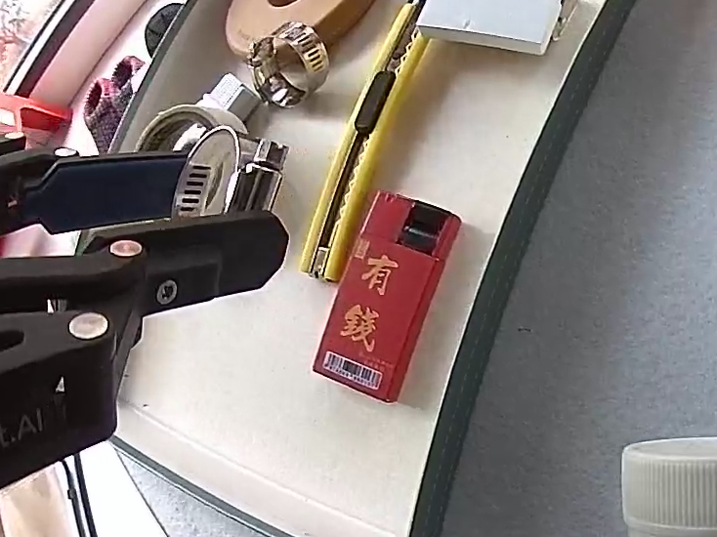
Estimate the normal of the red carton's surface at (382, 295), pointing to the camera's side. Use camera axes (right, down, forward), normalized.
(-0.41, -0.18, -0.89)
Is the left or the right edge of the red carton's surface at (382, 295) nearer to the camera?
right
